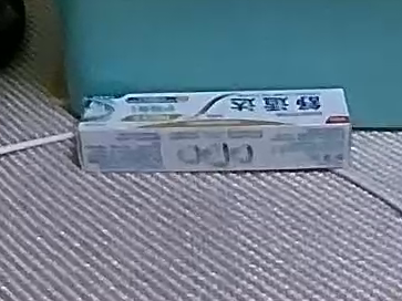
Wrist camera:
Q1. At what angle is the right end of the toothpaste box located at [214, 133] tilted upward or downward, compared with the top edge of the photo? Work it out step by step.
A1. Ends: right [351, 126]; left [76, 137]
Result: 2 deg upward.

